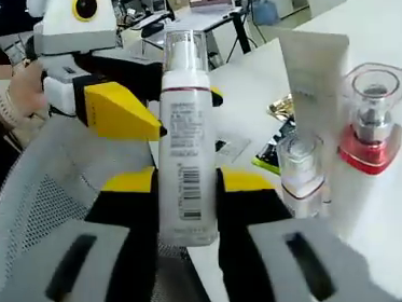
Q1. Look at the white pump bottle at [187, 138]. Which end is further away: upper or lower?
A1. Upper.

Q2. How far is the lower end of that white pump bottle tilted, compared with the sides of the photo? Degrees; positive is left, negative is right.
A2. 0

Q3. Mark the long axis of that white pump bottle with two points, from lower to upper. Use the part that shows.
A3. [186, 247] and [187, 28]

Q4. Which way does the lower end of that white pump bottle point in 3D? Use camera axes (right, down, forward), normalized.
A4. x=0.02, y=0.99, z=-0.17

